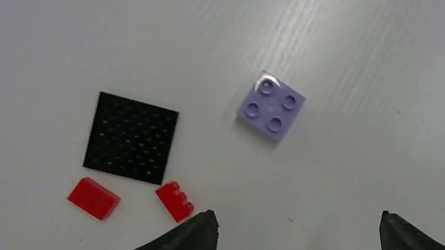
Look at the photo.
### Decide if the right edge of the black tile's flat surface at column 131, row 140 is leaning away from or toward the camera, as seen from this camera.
Toward the camera.

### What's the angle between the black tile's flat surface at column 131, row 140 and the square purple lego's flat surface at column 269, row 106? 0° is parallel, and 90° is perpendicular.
3°.

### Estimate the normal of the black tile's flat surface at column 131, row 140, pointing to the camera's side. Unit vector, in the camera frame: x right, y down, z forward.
x=-0.09, y=-0.06, z=-0.99

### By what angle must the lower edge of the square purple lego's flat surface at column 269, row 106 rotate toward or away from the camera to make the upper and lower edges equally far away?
Turn it 4° away from the camera.

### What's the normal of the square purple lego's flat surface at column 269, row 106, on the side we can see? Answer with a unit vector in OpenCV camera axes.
x=-0.07, y=-0.02, z=-1.00

